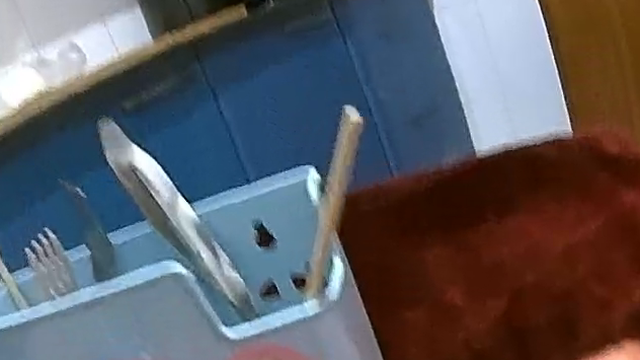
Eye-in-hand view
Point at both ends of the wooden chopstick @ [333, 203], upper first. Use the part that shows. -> [355, 107] and [310, 299]
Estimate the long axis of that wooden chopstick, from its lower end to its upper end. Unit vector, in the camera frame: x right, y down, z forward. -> x=0.17, y=-0.82, z=-0.55
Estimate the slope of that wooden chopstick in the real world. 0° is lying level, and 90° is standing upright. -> 55 degrees
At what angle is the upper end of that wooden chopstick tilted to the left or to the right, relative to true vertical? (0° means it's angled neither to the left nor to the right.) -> 29 degrees right
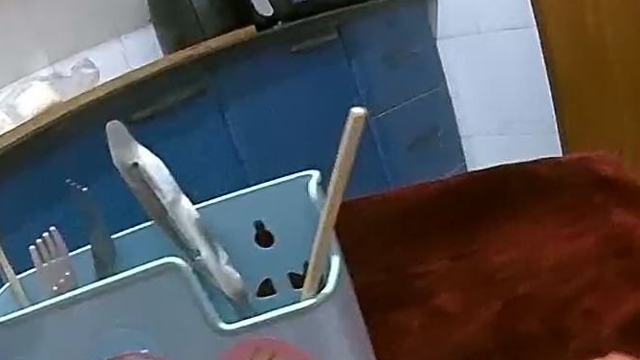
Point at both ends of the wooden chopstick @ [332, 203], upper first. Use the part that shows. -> [359, 106] and [307, 300]
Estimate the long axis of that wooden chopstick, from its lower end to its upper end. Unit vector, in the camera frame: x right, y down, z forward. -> x=0.19, y=-0.82, z=-0.54
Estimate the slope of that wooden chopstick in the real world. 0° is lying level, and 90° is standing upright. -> 56 degrees
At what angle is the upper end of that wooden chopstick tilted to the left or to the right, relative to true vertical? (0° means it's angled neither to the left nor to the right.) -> 29 degrees right
